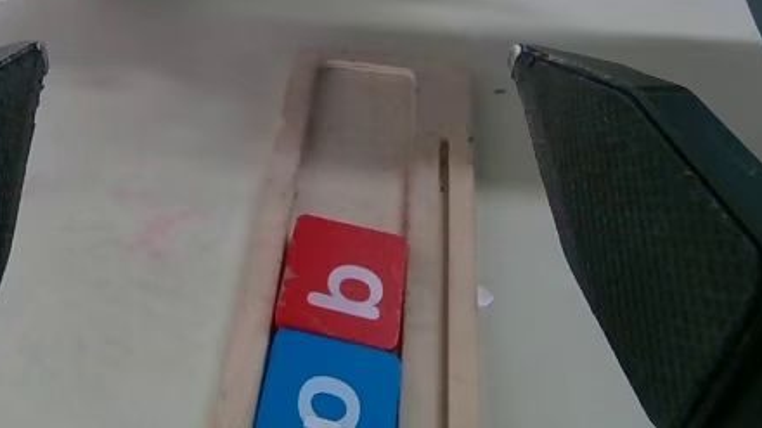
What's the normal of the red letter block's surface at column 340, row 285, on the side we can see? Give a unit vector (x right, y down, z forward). [0.15, -0.48, -0.87]
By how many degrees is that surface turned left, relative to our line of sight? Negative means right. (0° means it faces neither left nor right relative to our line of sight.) -6
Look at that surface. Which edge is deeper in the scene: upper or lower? upper
